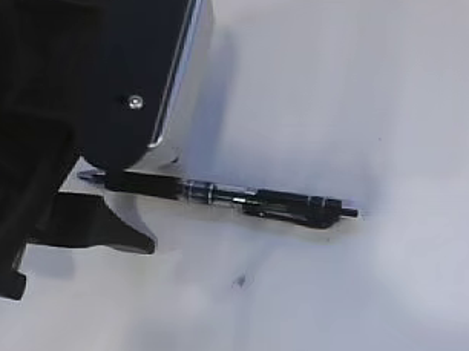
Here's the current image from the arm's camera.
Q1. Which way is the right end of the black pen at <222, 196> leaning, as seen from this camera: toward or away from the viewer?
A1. Toward

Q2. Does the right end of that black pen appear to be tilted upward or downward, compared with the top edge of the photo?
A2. Down

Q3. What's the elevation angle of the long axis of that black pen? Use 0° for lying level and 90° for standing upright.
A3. 2 degrees

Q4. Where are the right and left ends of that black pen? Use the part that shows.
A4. <357, 217> and <79, 173>

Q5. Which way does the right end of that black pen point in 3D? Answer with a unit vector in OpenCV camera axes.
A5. [0.94, 0.14, -0.31]

